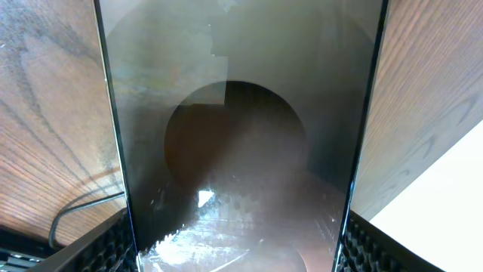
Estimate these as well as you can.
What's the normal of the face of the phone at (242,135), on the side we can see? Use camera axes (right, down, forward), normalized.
(-0.03, 0.32, -0.95)
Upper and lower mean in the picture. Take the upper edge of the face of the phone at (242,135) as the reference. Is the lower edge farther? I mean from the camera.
Yes
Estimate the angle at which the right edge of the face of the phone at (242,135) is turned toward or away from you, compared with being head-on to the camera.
1° toward
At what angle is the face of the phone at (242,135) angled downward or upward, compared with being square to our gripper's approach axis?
8° up
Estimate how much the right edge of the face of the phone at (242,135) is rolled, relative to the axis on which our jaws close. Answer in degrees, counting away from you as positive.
-1
